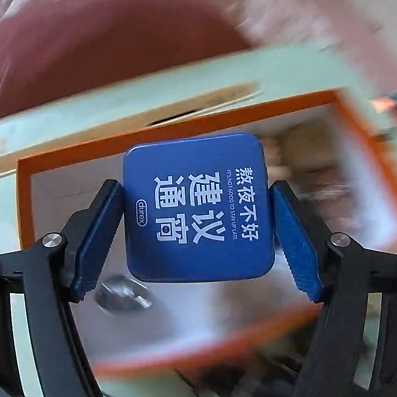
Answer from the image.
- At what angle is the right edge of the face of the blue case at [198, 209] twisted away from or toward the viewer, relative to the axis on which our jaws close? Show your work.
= Normal (right, down, forward): x=-0.09, y=-0.17, z=-0.98
Line between the fingertips: x=1.00, y=0.00, z=0.03
Result: toward by 7 degrees
